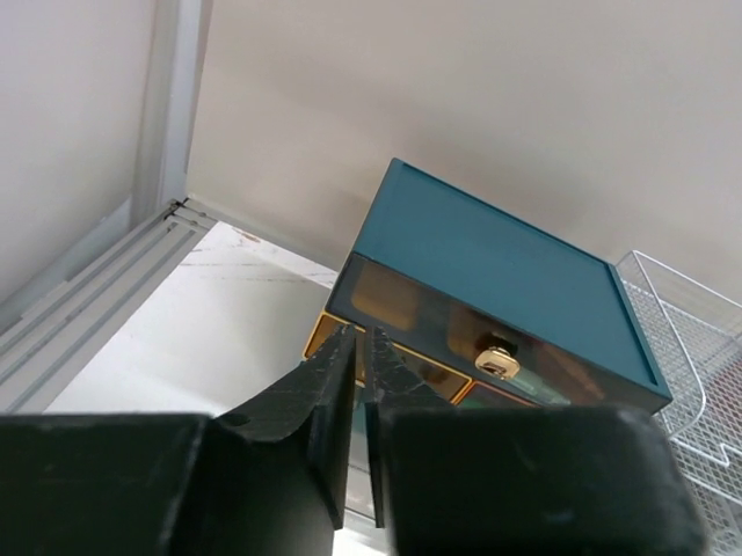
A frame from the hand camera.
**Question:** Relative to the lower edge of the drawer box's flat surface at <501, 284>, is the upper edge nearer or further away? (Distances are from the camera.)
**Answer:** further away

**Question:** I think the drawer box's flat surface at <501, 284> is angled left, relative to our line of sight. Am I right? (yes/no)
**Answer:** no

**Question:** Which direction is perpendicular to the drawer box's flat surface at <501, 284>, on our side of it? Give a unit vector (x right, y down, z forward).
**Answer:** (0.38, -0.71, -0.59)

